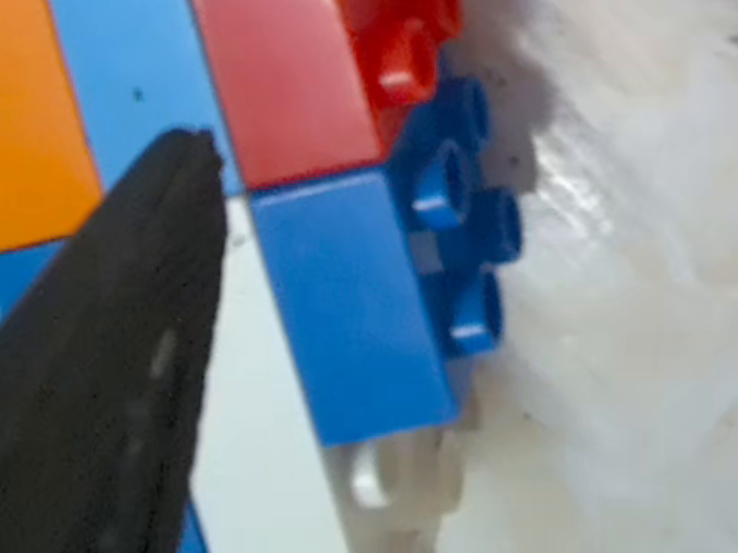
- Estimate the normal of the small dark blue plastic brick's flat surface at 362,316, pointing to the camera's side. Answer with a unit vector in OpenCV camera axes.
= x=-0.30, y=0.55, z=-0.78
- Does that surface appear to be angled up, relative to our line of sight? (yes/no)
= No
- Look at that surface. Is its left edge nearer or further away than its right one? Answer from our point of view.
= Further away
